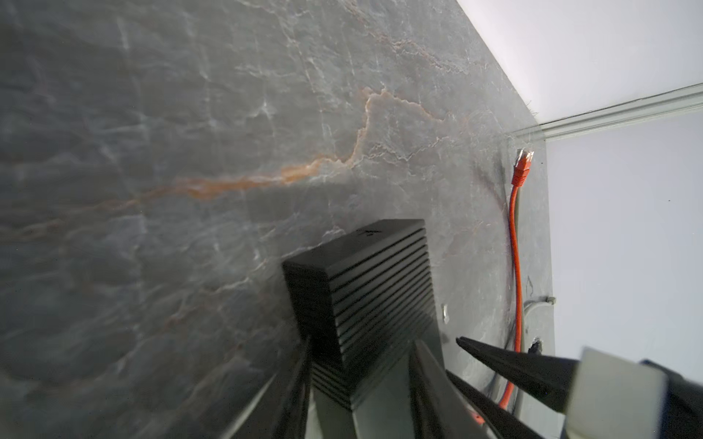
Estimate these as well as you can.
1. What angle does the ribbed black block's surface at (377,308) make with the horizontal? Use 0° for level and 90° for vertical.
4 degrees.
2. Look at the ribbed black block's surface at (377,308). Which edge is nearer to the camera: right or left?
The left edge.
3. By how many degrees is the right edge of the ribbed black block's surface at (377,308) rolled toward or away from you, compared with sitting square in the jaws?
41 degrees away from me.
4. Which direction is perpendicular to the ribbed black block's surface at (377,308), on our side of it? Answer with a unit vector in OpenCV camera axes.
[0.65, -0.08, -0.76]
